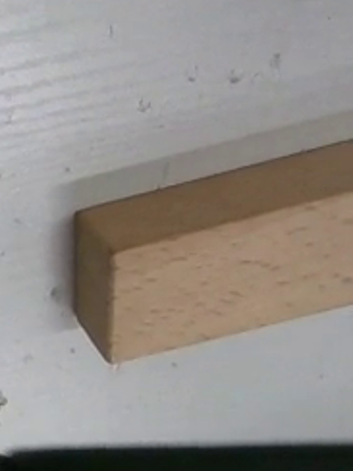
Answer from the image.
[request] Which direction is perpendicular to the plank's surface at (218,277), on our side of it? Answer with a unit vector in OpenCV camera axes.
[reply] x=0.50, y=0.53, z=-0.69
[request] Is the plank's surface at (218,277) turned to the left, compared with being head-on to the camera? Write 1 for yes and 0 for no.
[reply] 0
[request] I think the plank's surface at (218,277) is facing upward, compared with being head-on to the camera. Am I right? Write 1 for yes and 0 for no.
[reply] 0
